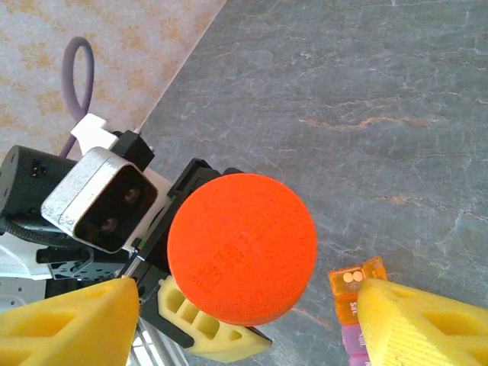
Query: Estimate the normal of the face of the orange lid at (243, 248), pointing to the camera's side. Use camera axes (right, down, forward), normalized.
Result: x=-0.05, y=-0.40, z=-0.91
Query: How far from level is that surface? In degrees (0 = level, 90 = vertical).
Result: 30°
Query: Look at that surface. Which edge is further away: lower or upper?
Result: upper
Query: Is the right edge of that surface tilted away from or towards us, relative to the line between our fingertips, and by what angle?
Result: 2° towards
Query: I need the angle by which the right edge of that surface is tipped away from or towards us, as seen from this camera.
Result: 3° towards
